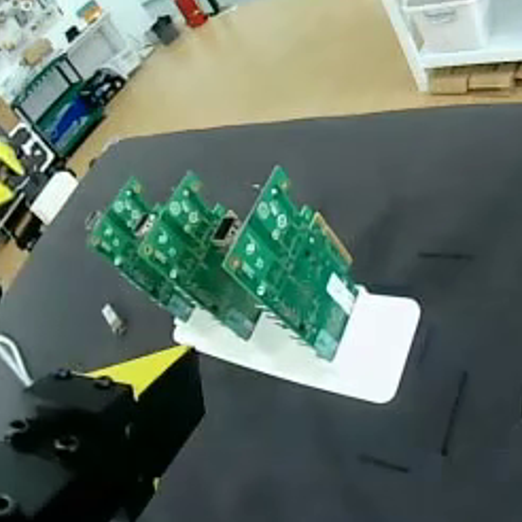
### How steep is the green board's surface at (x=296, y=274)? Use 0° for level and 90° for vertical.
89 degrees

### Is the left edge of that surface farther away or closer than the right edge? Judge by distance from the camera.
Closer

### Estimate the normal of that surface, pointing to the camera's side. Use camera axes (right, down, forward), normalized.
(0.72, 0.07, -0.69)

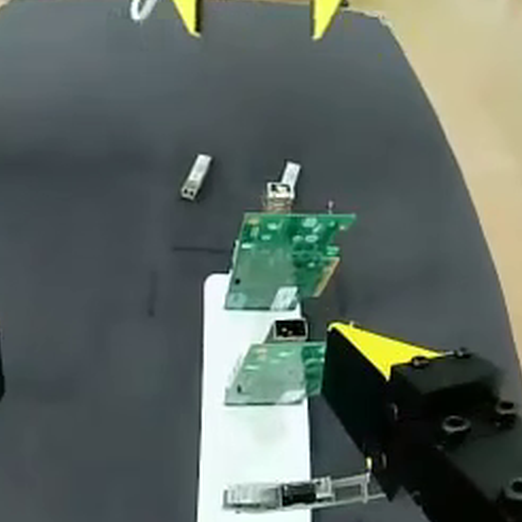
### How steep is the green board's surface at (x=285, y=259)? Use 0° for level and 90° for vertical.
88 degrees

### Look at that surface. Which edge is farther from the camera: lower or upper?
Lower

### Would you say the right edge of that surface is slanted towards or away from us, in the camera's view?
Away

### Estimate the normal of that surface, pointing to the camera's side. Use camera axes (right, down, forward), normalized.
(0.08, 0.85, -0.53)

